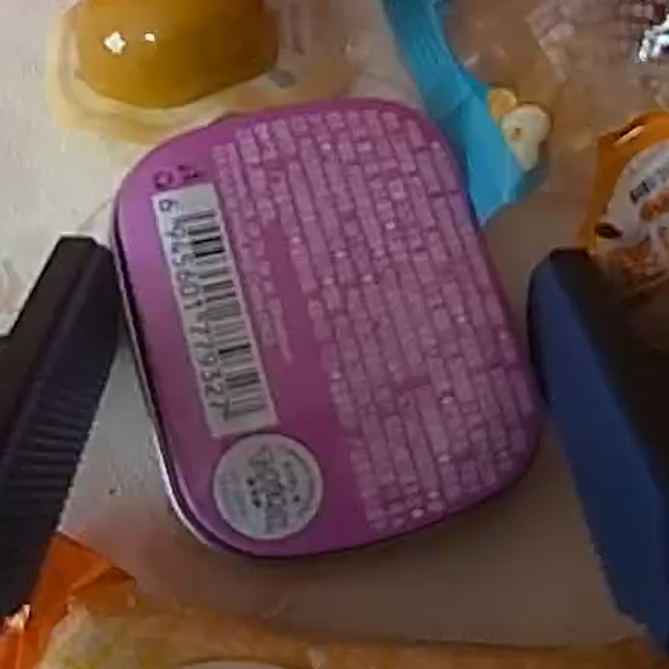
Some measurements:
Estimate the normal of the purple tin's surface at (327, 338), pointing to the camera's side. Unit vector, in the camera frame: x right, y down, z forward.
(0.06, -0.18, -0.98)
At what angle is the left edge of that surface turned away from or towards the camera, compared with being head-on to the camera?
3° towards
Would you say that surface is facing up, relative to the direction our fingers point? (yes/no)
yes
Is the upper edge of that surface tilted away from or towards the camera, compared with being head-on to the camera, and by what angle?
10° away
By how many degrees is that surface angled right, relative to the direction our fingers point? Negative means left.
2
